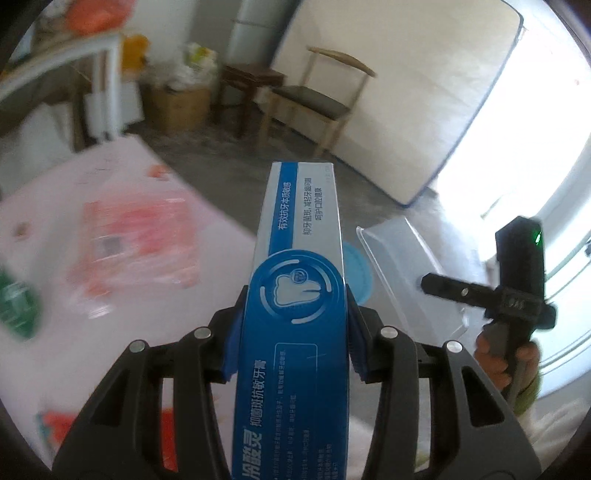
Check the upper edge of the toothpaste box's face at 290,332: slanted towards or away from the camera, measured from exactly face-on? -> away from the camera
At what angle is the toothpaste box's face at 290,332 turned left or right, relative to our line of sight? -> left by 1 degree
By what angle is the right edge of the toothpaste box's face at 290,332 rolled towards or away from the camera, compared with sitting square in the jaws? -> 0 degrees
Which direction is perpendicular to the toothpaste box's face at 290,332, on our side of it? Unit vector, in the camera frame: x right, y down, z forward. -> [0.00, -0.61, -0.79]
